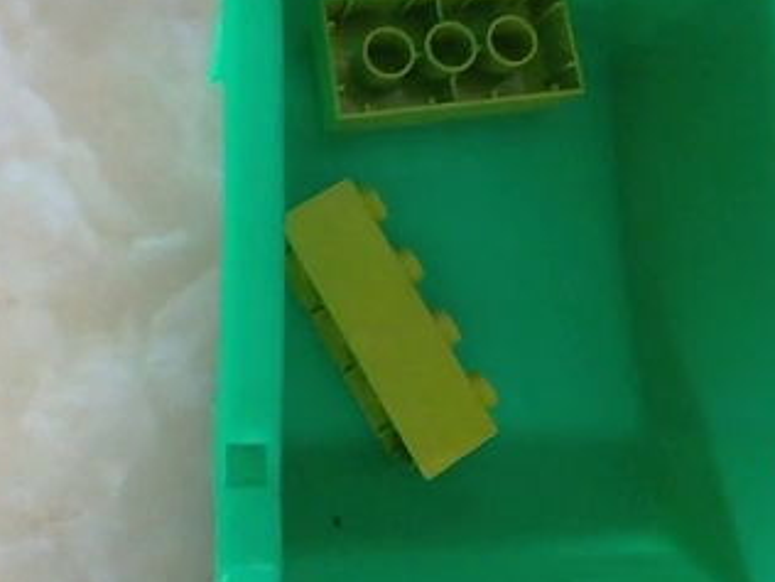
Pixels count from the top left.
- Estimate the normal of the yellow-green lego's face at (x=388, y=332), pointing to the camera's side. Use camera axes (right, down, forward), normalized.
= x=0.21, y=-0.06, z=-0.98
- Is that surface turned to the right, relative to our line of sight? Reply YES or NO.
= YES
